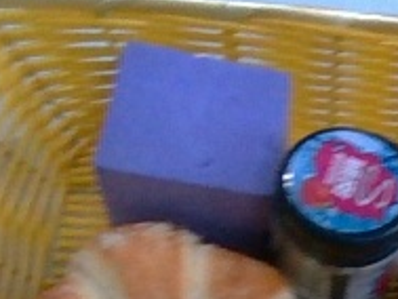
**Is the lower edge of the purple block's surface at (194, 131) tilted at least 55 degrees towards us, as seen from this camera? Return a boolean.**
false

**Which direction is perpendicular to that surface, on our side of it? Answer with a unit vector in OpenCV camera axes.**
x=-0.03, y=-0.58, z=-0.81

